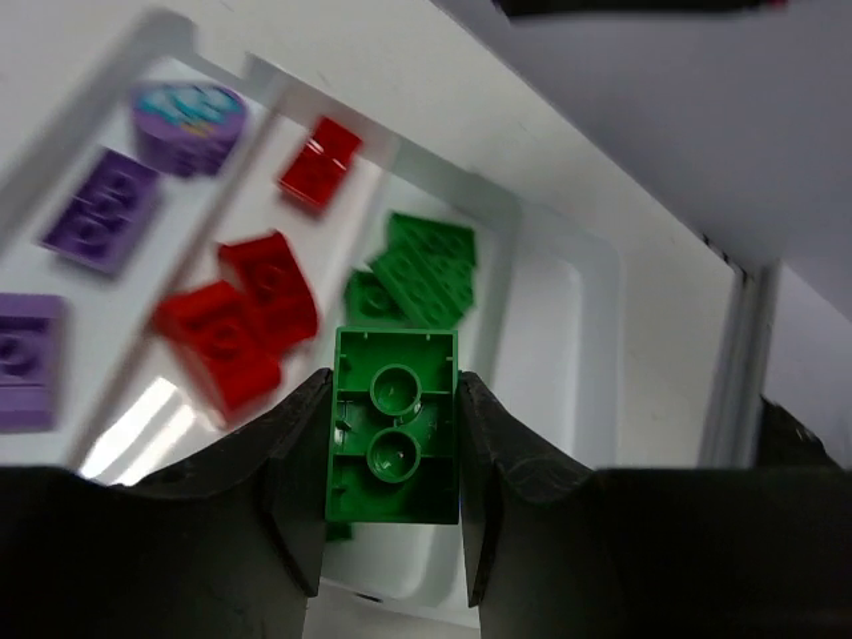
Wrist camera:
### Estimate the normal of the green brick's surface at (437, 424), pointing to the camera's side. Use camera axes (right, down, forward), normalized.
[0.09, -0.29, -0.95]

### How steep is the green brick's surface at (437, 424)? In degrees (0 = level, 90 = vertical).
22°

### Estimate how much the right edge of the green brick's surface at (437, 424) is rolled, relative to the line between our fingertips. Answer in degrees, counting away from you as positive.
5

